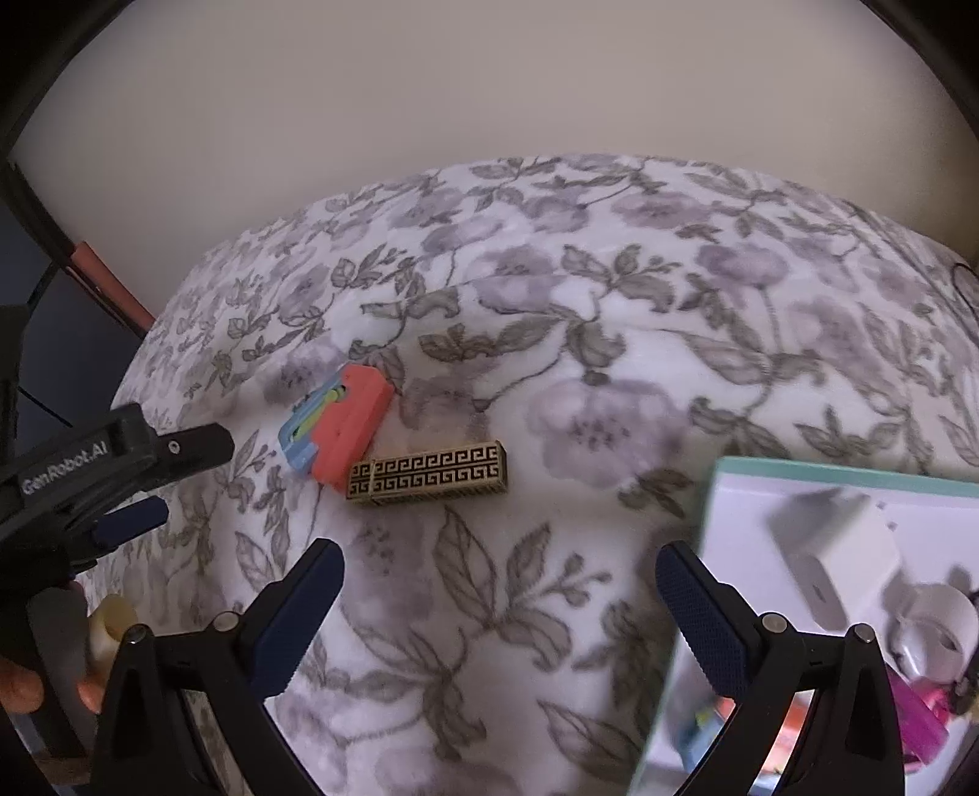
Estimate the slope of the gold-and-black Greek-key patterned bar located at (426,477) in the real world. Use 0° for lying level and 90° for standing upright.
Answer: 1°
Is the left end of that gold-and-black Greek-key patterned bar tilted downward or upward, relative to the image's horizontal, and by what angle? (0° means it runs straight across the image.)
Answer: down by 6°
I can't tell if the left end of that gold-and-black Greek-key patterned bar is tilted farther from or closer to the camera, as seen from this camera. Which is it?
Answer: farther
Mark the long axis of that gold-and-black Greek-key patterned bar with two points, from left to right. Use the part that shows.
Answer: (345,485) and (507,467)
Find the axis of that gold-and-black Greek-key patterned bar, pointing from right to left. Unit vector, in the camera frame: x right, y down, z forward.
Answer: [-0.97, 0.16, 0.20]
